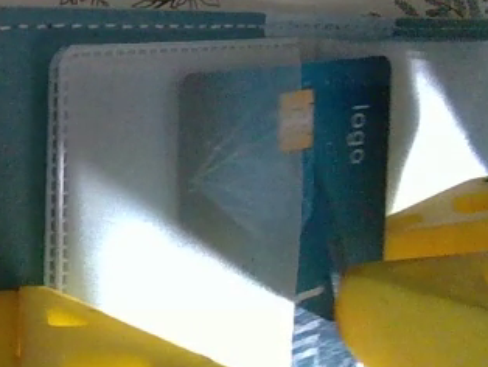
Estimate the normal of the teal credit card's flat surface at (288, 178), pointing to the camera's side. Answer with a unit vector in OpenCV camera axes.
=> x=0.68, y=0.24, z=-0.70
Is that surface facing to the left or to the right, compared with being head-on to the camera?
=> to the right
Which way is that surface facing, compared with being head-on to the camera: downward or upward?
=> downward
